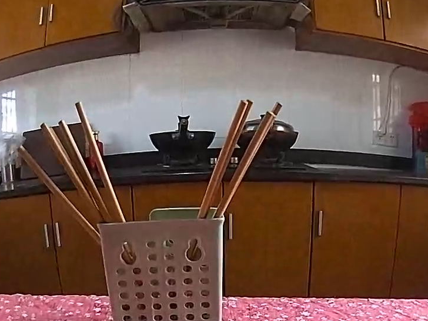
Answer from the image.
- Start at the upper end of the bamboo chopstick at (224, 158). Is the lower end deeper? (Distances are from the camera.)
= Yes.
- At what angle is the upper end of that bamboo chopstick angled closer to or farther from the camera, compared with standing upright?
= Closer by 21°.
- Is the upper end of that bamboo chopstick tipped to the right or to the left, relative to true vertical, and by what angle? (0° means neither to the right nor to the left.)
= Right by 21°.
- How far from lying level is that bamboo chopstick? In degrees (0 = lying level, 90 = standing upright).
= 62°.
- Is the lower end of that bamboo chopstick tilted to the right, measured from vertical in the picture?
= No.
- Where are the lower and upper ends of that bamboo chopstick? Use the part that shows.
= (201, 218) and (248, 99)
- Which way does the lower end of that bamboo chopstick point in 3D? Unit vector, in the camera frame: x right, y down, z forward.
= [-0.32, 0.88, 0.35]
